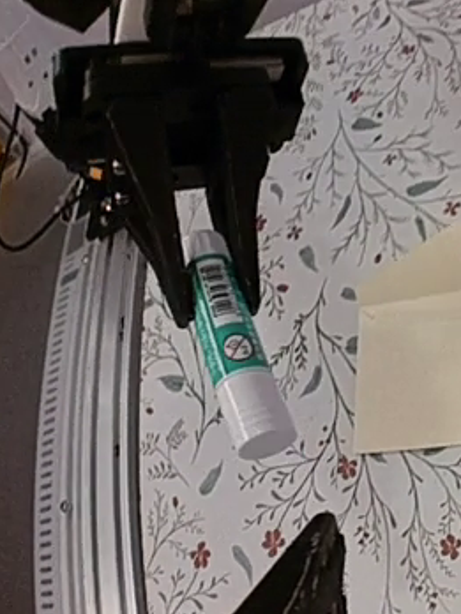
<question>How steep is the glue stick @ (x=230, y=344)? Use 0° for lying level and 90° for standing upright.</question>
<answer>6°</answer>
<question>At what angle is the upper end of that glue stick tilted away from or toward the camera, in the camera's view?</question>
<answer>34° away</answer>
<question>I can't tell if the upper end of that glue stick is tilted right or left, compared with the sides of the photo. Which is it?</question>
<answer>left</answer>
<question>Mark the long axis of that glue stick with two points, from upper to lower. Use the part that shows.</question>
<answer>(x=198, y=231) and (x=269, y=456)</answer>
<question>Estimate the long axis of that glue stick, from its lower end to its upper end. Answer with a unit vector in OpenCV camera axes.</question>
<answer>(-0.24, -0.78, 0.58)</answer>
